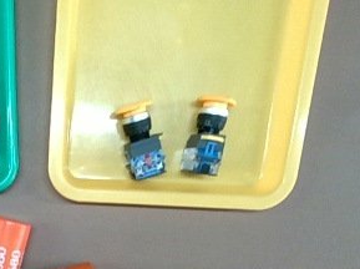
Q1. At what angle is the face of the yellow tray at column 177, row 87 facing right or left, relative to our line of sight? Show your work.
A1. Normal (right, down, forward): [0.30, -0.07, -0.95]
Result: 17 degrees right.

